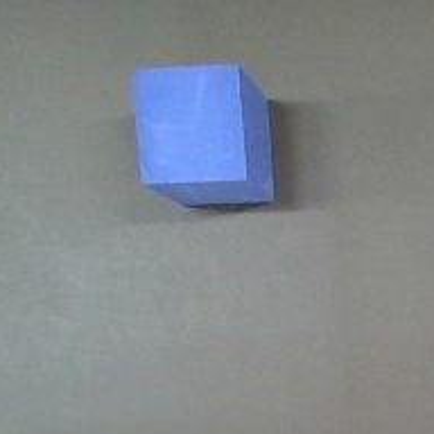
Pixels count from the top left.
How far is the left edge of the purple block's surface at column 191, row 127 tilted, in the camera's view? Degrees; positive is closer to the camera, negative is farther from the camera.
-18
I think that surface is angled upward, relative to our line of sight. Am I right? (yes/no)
Yes.
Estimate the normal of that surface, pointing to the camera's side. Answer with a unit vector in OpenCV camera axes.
[-0.29, -0.16, -0.95]
